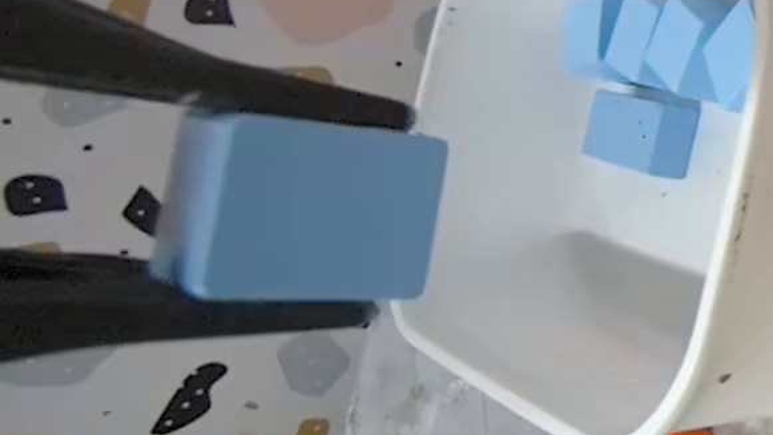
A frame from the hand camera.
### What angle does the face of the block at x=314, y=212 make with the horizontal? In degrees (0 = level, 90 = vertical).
90 deg

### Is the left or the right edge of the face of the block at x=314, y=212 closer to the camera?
left

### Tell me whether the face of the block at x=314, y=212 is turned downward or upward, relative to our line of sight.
down

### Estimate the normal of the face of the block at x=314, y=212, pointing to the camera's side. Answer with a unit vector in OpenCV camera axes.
x=0.26, y=0.21, z=-0.94

